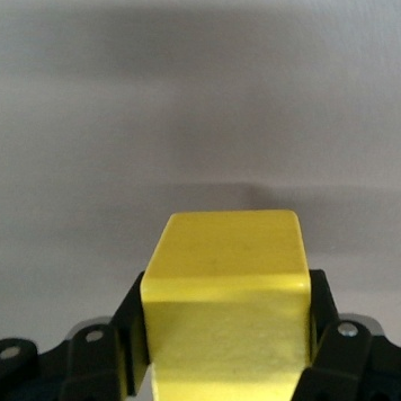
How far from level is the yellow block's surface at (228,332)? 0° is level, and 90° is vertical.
4 deg
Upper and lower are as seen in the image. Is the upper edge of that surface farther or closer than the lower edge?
closer
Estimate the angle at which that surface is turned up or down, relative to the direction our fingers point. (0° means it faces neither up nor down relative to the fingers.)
5 deg down
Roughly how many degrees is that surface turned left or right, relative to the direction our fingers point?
0 deg
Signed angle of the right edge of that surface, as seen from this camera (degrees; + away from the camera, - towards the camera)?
-4
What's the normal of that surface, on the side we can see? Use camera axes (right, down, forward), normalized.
x=-0.12, y=0.35, z=-0.93
